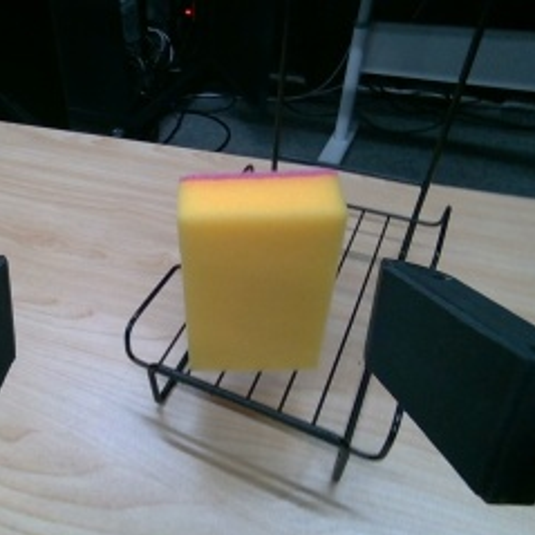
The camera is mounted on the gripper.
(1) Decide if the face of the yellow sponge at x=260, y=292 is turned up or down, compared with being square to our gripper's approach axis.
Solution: down
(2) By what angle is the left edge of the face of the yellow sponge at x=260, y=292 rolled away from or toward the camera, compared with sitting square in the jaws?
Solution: away by 4 deg
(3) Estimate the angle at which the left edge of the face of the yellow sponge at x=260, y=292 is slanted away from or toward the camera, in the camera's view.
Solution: toward by 8 deg
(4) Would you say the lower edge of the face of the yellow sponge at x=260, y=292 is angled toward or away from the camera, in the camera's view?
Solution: away
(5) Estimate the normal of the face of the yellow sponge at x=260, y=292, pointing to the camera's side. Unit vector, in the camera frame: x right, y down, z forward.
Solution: [0.11, 0.67, -0.73]
